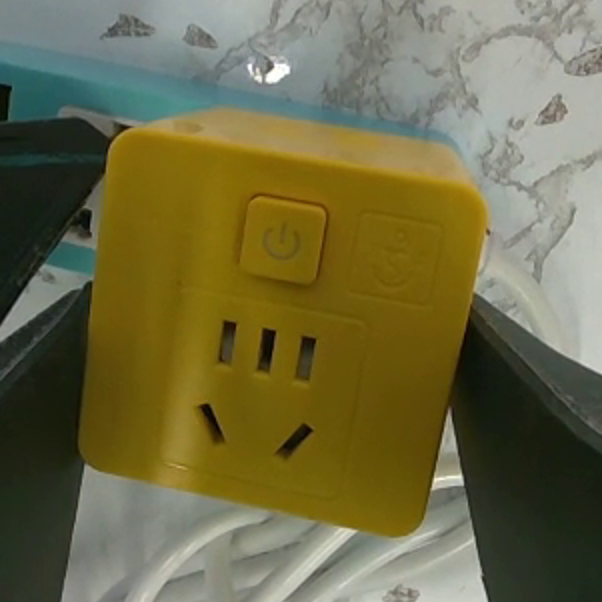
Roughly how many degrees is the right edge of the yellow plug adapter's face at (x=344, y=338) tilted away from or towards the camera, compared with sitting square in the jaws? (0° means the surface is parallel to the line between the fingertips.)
Towards by 6 deg.
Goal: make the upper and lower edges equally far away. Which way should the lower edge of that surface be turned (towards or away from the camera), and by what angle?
Turn it towards the camera by 15 deg.
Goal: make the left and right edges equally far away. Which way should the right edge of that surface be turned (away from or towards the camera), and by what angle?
Turn it away from the camera by 2 deg.
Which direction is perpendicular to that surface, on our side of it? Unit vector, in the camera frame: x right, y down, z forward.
(-0.08, 0.21, -0.97)
